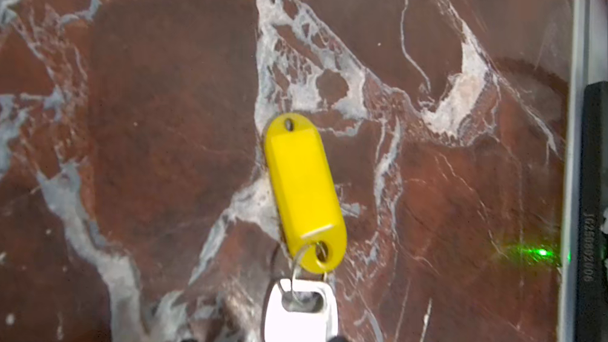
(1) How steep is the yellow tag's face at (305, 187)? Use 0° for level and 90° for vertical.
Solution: 5°
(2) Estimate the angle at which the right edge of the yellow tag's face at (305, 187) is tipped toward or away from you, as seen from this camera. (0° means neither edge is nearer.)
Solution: away from me by 32°
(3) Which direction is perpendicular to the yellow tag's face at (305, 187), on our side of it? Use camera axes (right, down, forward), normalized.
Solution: (0.51, -0.21, -0.83)
